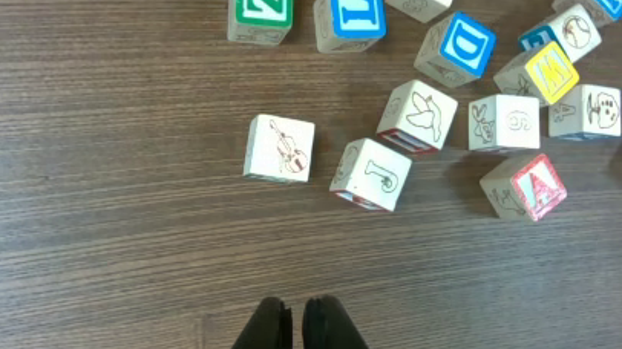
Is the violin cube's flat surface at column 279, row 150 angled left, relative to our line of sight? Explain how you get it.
Normal (right, down, forward): (0.24, 0.00, -0.97)
Result: Nope.

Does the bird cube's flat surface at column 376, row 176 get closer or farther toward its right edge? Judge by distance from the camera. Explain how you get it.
Normal (right, down, forward): (0.28, 0.02, -0.96)
Result: Farther.

